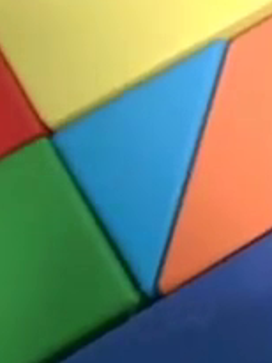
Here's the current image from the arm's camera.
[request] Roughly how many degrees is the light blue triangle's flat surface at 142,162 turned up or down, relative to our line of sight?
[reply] 17° up
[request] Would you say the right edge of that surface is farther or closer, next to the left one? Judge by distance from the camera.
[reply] closer
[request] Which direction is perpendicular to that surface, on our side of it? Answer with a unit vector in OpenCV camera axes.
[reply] [-0.34, -0.25, -0.91]
